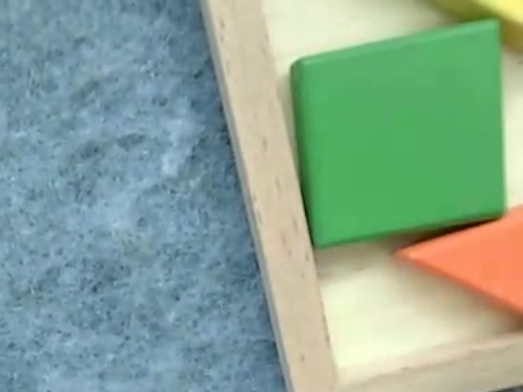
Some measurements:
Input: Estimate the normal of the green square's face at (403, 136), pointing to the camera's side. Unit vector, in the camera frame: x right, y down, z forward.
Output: [0.16, 0.00, -0.99]
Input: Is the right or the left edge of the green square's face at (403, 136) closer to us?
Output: the left edge
